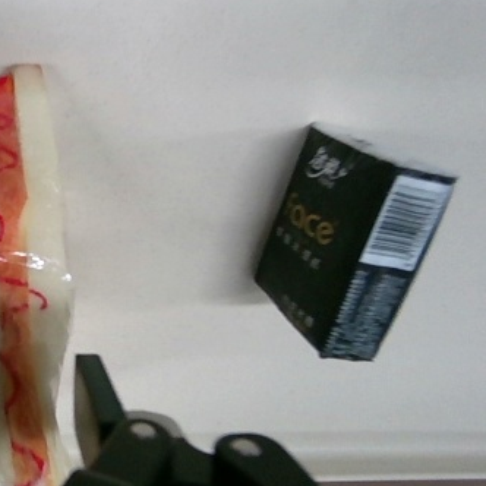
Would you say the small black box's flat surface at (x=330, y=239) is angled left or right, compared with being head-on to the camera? Left.
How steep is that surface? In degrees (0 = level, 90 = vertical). 87 degrees.
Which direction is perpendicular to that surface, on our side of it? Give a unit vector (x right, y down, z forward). [-0.83, -0.11, -0.54]
